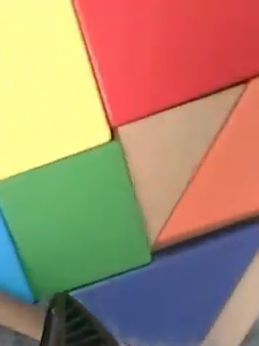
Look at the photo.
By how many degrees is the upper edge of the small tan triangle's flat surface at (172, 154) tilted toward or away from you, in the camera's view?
2 deg toward me
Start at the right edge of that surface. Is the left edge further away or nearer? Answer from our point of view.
nearer
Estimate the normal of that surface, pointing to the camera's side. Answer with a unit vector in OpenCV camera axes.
[0.37, 0.06, -0.93]
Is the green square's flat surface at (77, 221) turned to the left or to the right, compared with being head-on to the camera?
to the right
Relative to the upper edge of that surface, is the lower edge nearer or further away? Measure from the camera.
further away
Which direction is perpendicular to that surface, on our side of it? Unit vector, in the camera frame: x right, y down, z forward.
[0.36, 0.07, -0.93]
